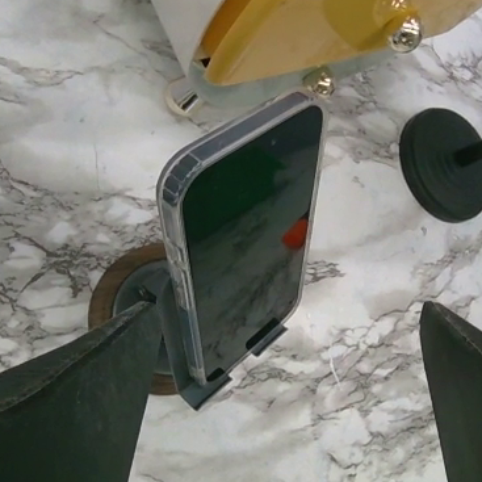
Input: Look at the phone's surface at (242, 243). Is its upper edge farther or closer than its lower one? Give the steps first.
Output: Normal (right, down, forward): x=0.69, y=0.55, z=-0.47
Result: closer
